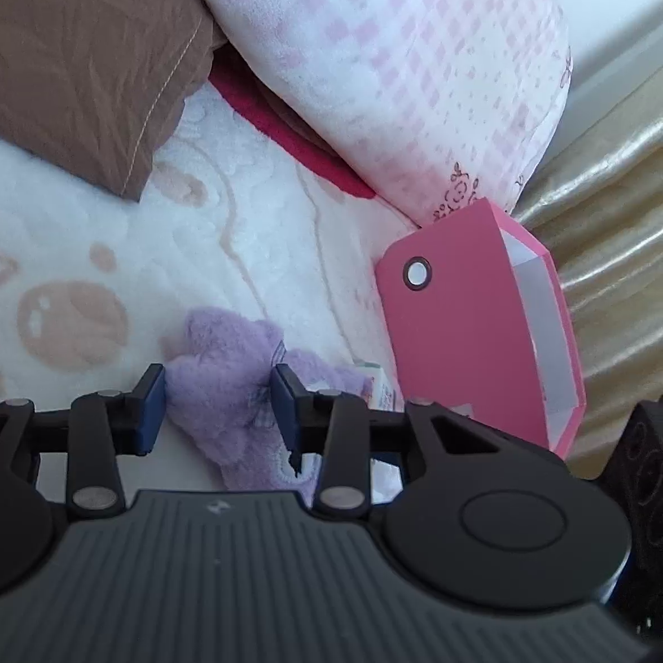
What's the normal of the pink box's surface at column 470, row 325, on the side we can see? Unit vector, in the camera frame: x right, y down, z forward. (-0.62, -0.01, -0.79)
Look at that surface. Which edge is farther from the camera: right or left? Left.
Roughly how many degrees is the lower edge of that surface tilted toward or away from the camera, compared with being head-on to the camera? 0 degrees.
